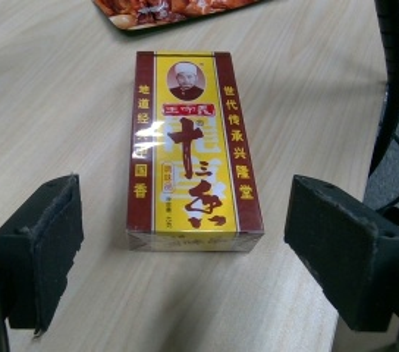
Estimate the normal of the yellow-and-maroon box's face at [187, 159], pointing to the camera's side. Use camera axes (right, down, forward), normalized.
(0.13, -0.53, -0.84)

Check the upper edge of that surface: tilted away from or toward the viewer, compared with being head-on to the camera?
Away from the viewer

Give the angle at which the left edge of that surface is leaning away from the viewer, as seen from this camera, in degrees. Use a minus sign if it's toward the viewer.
-7

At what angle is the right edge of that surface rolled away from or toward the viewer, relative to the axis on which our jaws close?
Away from the viewer by 1°

